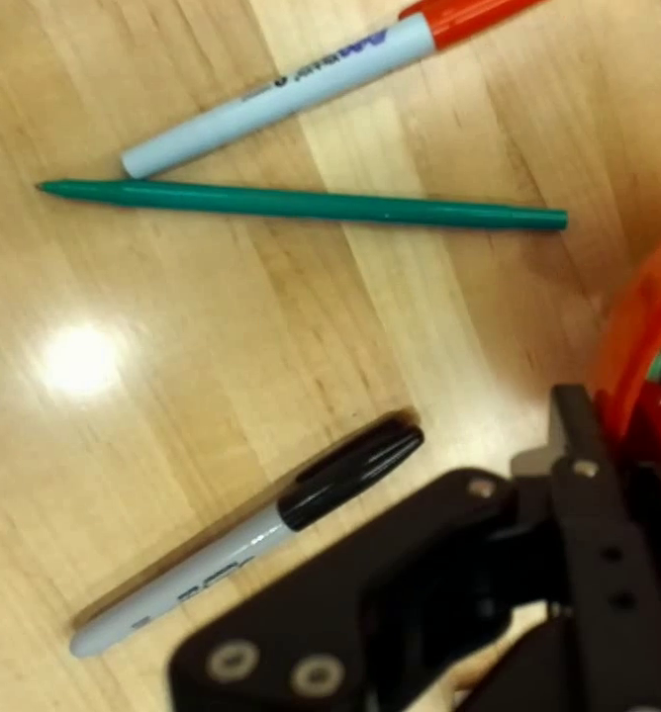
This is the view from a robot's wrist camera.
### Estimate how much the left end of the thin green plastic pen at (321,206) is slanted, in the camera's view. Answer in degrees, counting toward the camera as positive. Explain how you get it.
Ends: left (38,188); right (567,221)
Axis, right to left (right, down, forward): [-1.00, -0.04, 0.06]
Result: -5

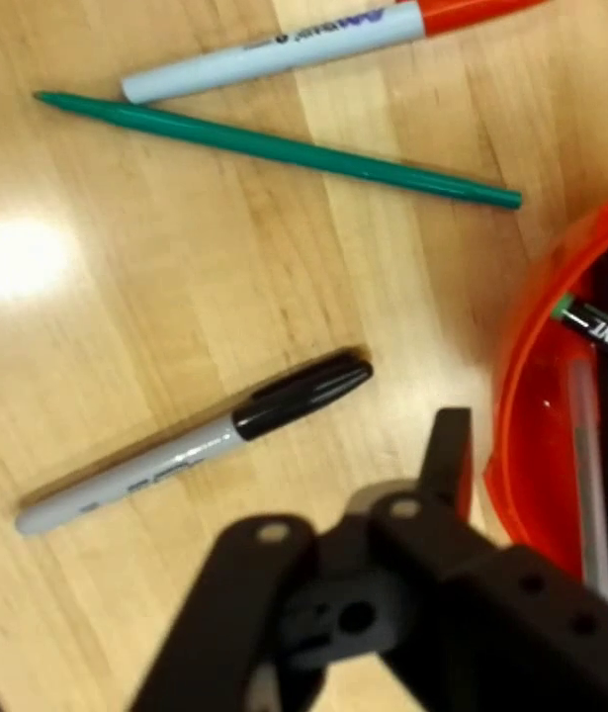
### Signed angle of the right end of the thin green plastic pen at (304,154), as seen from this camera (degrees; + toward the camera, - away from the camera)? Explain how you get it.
Ends: right (521,202); left (34,95)
Axis, left to right (right, down, forward): [0.99, 0.15, -0.03]
Result: 4

